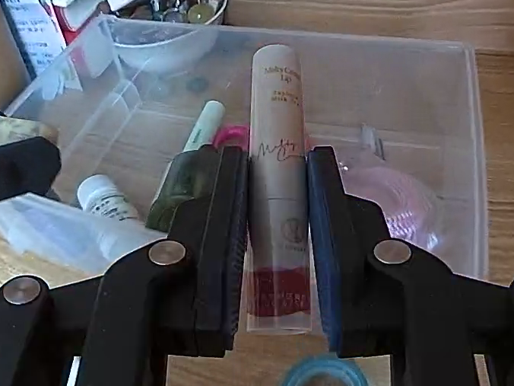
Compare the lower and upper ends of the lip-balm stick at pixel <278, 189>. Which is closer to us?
lower

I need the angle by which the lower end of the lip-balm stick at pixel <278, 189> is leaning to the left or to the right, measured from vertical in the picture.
right by 1 degree

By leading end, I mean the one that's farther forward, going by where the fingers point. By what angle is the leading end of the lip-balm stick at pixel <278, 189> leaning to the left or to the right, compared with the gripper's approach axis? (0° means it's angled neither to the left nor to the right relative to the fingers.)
0 degrees

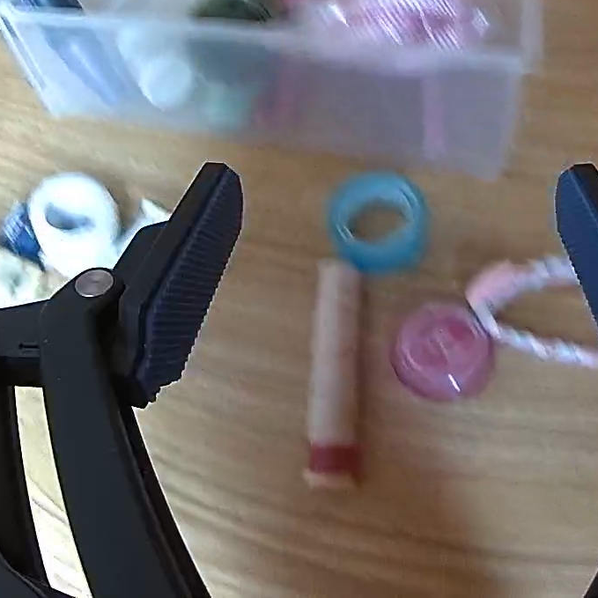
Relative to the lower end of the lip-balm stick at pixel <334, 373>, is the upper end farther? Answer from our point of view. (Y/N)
Y

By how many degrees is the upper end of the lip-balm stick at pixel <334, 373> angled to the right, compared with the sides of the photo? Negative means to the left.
1

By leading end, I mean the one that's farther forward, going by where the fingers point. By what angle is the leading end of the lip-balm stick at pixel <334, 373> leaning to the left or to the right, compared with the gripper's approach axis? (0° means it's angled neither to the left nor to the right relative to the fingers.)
left by 2 degrees

